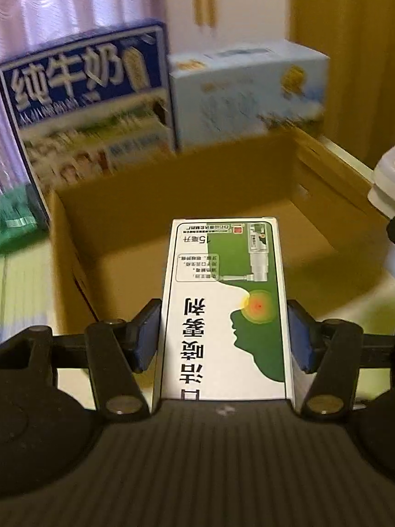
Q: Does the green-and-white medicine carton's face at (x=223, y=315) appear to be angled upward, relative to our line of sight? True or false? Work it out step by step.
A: Normal (right, down, forward): [-0.08, -0.60, -0.80]
Result: True.
